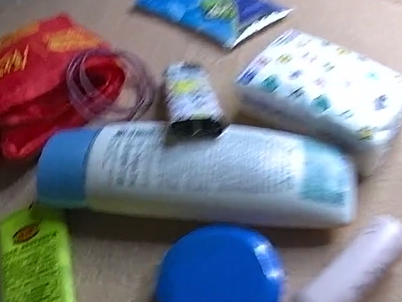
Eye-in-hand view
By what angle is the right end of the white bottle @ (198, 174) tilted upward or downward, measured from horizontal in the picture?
down by 4°
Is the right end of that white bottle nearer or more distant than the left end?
nearer
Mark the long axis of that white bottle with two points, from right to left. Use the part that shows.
(357, 193) and (36, 173)
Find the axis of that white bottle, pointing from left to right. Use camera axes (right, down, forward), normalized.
(0.98, 0.04, -0.19)
